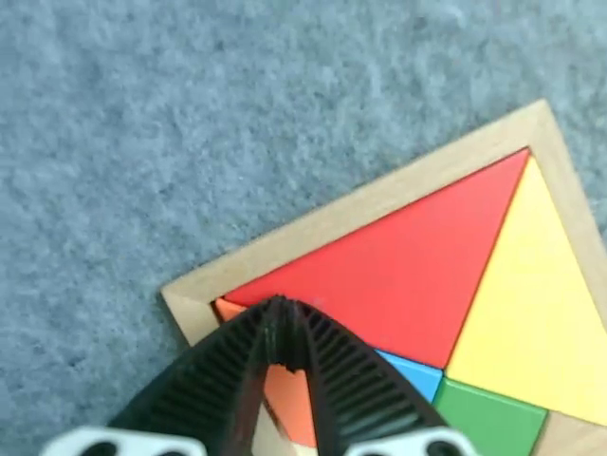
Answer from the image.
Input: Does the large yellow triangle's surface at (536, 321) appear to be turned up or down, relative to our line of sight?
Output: down
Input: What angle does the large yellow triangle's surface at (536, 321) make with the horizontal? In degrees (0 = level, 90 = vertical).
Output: 2°
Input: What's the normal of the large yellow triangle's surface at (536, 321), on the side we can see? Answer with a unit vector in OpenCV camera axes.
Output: [0.07, 0.12, -0.99]
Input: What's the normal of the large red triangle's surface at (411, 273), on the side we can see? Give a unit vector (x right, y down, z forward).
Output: [0.02, 0.10, -0.99]
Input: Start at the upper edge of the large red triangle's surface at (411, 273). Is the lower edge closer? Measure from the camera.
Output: no
